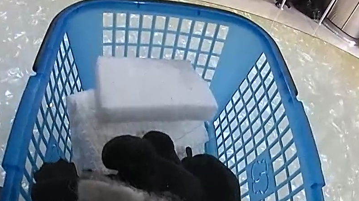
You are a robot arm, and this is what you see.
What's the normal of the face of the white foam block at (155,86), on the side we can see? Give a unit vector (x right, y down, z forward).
(0.33, -0.61, -0.71)
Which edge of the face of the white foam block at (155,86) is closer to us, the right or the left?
The left edge.
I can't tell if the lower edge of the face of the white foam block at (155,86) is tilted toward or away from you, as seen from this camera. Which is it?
Toward me.
